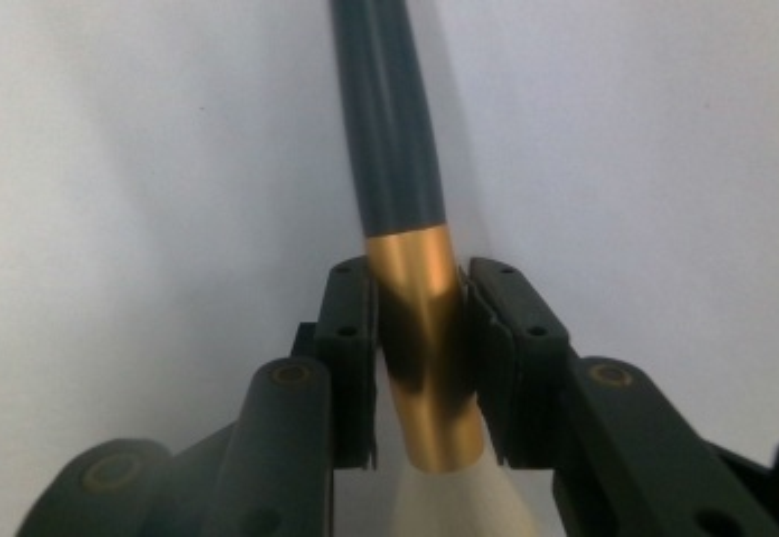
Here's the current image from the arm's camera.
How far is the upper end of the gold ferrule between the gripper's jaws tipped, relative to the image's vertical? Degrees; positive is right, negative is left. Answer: -8
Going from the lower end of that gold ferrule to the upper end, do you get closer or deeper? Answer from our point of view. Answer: closer
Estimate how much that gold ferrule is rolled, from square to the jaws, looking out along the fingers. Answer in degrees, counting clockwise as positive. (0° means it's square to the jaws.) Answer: -9
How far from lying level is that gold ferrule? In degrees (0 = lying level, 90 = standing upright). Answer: 2°
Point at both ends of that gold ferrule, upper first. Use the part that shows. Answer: <409, 231> and <445, 470>
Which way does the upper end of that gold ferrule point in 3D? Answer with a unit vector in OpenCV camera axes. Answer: x=-0.15, y=-0.98, z=-0.15
